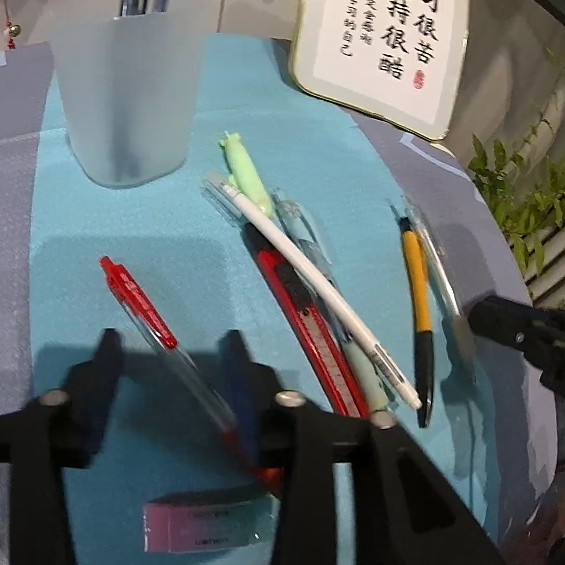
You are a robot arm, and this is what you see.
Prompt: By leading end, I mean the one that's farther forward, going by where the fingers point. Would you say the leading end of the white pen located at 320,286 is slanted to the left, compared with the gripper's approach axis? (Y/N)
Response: Y

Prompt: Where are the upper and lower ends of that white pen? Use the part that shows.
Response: 208,172 and 418,408

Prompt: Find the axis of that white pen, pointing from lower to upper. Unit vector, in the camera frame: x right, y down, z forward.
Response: [-0.67, -0.73, 0.12]

